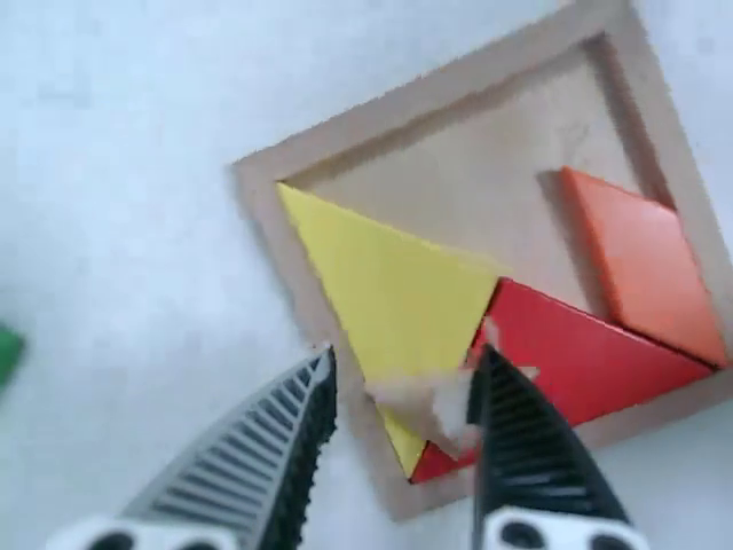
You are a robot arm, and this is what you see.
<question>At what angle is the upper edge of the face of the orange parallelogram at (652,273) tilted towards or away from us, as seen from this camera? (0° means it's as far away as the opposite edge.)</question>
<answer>6° towards</answer>
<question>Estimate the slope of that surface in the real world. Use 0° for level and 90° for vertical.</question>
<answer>3°</answer>
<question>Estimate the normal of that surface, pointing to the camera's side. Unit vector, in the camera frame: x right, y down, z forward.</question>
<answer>[0.03, 0.09, -1.00]</answer>
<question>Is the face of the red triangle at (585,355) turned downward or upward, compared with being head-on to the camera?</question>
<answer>down</answer>
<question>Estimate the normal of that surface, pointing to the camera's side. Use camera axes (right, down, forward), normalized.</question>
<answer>[-0.04, 0.13, -0.99]</answer>
